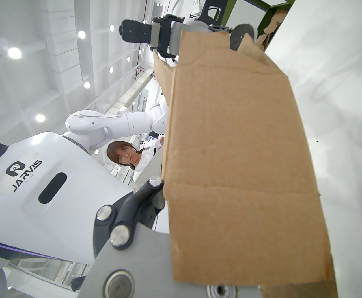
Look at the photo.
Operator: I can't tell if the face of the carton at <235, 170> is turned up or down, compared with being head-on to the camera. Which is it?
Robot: up
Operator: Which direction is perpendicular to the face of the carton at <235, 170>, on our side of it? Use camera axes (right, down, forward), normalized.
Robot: (0.01, -0.34, -0.94)
